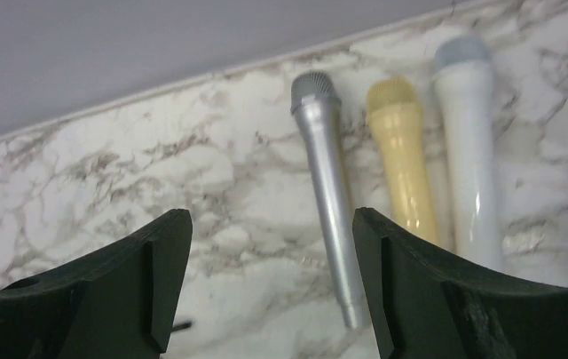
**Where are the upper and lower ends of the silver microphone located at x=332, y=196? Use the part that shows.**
x=310, y=71 and x=355, y=328

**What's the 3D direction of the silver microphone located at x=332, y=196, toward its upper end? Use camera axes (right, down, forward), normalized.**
[-0.15, -0.98, 0.13]

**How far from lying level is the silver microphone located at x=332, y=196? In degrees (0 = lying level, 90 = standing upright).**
6 degrees

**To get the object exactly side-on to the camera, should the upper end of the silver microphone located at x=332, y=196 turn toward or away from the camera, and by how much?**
turn it toward the camera by 4 degrees

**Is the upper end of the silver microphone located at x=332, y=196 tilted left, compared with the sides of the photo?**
yes

